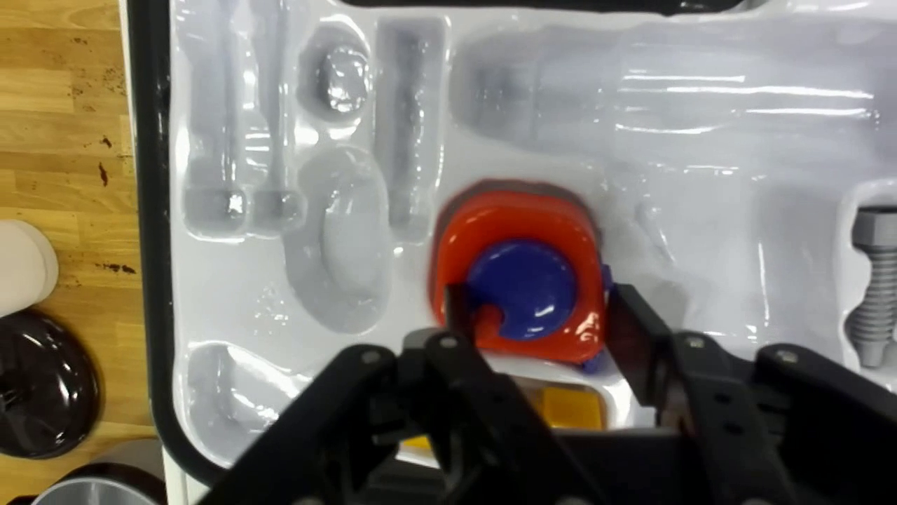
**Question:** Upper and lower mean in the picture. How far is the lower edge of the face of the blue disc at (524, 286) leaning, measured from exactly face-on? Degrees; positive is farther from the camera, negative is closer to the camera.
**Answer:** 17

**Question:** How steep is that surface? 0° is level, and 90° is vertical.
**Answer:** 6°

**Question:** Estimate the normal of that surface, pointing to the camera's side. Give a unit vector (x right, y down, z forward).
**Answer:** [-0.08, 0.23, -0.97]

